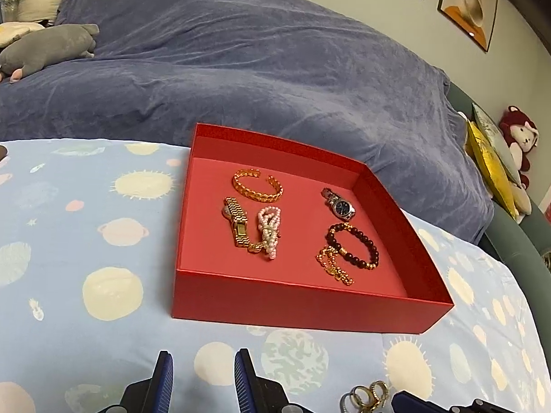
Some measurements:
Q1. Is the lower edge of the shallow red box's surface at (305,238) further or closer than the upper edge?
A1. closer

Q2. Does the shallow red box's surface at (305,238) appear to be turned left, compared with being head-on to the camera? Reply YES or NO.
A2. NO

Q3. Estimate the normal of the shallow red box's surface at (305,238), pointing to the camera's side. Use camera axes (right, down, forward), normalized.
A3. x=0.30, y=-0.78, z=-0.54

